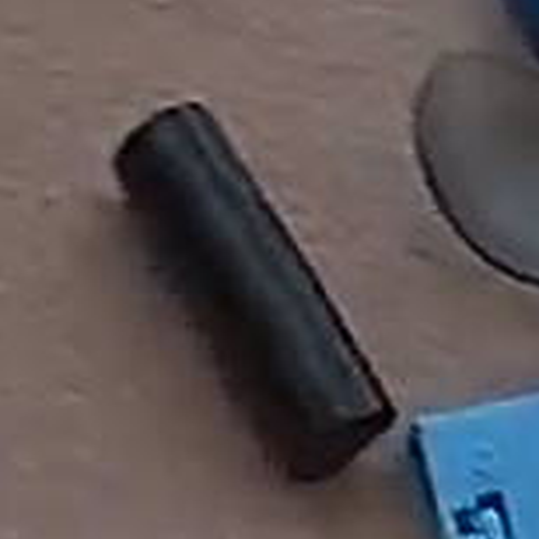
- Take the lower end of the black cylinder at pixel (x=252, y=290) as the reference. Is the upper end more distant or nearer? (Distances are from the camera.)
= More distant
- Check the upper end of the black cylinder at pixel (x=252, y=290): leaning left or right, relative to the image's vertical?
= Left
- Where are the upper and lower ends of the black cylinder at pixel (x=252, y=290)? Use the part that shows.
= (x=145, y=118) and (x=354, y=464)
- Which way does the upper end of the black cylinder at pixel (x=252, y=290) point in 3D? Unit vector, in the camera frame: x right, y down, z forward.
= [-0.51, -0.80, 0.32]
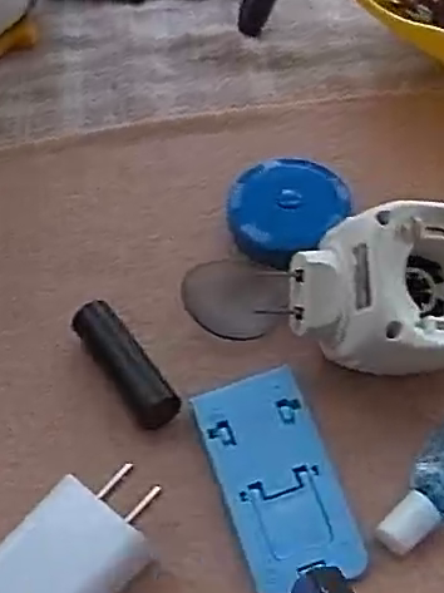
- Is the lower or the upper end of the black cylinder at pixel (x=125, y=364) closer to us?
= Lower
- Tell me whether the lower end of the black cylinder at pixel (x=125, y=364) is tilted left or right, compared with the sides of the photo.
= Right
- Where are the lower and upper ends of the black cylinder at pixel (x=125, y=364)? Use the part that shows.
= (x=168, y=422) and (x=82, y=305)
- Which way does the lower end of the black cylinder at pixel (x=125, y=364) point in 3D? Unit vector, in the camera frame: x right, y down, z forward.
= [0.57, 0.64, -0.51]
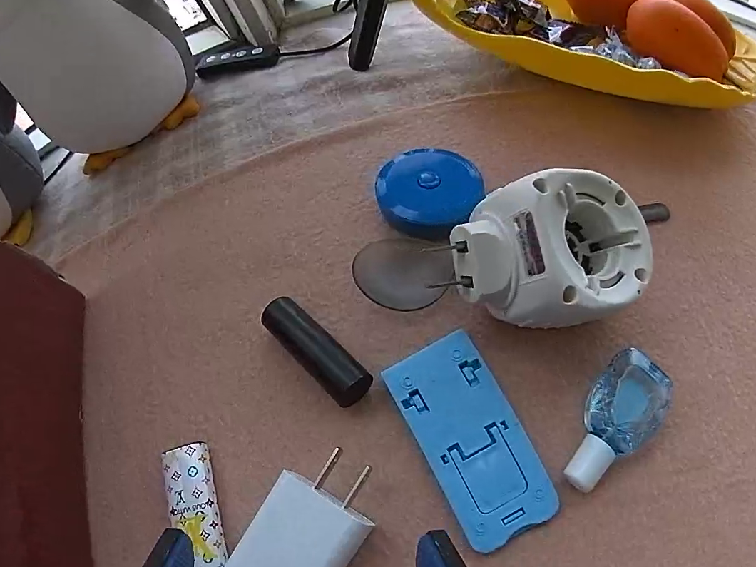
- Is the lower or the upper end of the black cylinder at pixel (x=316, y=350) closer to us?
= Lower
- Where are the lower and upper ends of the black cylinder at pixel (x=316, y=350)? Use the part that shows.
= (x=362, y=397) and (x=269, y=304)
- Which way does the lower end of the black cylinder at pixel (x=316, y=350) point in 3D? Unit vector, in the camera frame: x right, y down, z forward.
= [0.69, 0.57, -0.46]
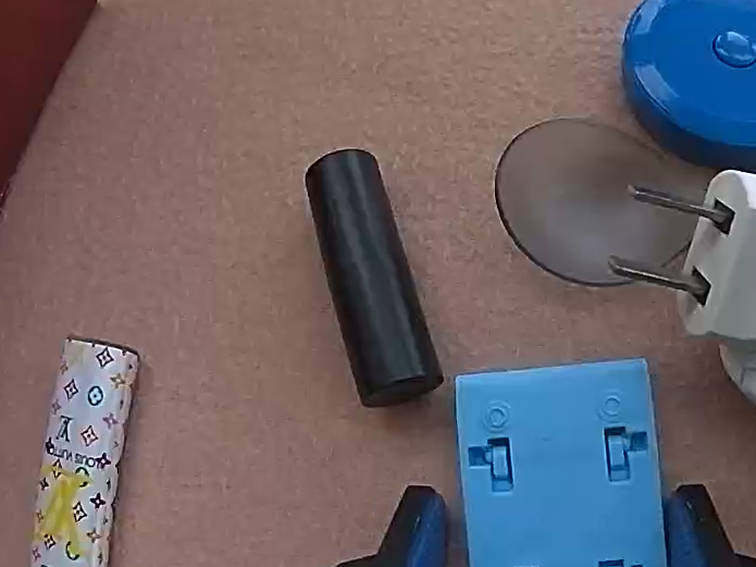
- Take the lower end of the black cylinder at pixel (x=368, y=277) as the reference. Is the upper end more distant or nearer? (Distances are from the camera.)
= More distant
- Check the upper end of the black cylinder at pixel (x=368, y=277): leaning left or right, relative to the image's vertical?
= Left
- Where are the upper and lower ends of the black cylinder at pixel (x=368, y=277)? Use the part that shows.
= (x=336, y=149) and (x=404, y=404)
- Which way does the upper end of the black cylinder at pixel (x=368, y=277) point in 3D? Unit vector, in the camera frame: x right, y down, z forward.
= [-0.25, -0.89, 0.38]
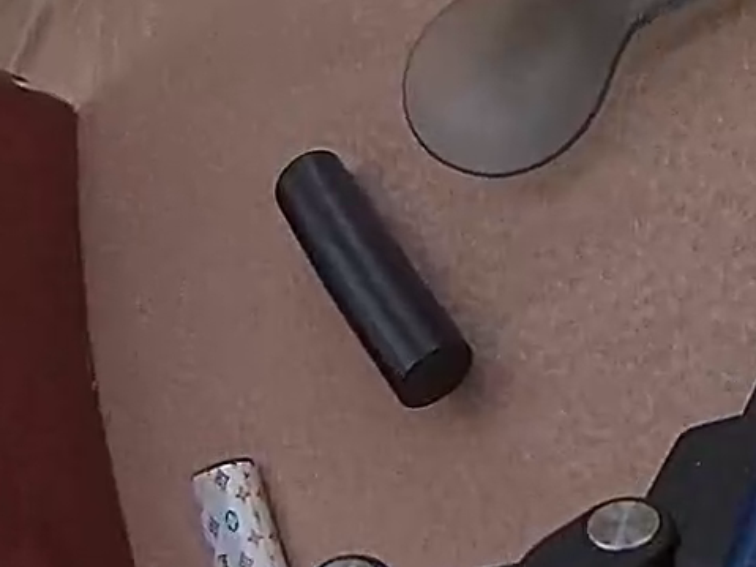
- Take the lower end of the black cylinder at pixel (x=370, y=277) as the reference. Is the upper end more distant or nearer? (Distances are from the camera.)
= More distant
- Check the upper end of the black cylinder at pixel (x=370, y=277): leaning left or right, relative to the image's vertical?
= Left
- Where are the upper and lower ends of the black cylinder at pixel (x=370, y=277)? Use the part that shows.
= (x=301, y=154) and (x=447, y=396)
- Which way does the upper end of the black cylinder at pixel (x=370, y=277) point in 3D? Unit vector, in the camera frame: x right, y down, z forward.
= [-0.47, -0.72, 0.52]
